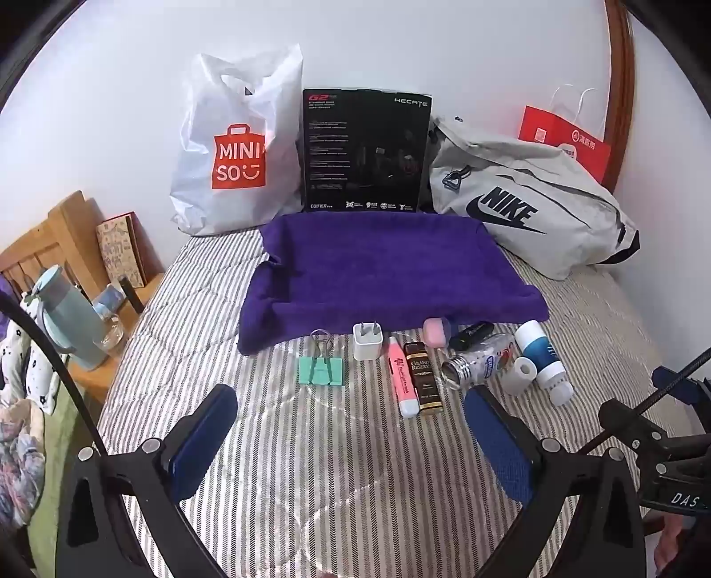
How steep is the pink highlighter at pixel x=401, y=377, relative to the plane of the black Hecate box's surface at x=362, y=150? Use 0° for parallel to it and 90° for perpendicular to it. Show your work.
Ends: lower x=411, y=417; upper x=390, y=336
Axis, upper to lower (right, down, forward): [0.13, 0.66, -0.74]
Other normal: [0.05, 0.66, -0.75]
Result: 85 deg
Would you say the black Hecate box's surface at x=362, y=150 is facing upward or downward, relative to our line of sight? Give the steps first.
Normal (right, down, forward): [0.05, 0.66, -0.75]
Result: downward
